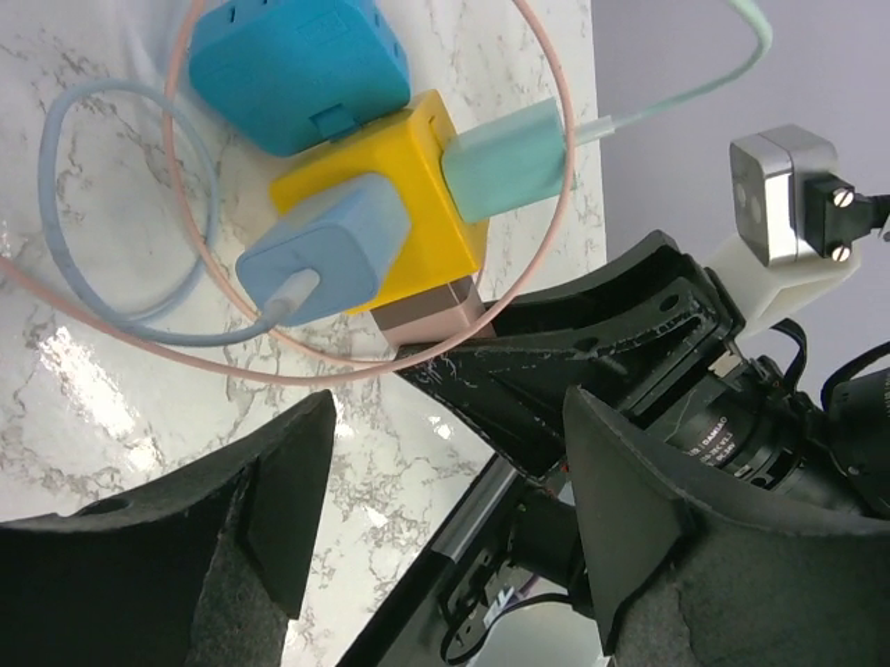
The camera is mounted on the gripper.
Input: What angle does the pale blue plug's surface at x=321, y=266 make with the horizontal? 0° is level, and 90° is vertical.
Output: 59°
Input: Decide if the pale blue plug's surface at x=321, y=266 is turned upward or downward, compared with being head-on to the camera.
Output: Downward
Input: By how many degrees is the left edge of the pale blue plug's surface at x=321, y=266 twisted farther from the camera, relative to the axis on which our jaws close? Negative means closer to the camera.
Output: 5
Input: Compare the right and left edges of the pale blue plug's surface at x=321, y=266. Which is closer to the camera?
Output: The right edge
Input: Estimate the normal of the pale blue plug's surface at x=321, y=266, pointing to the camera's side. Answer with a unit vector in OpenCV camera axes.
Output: (-0.09, 0.49, -0.87)
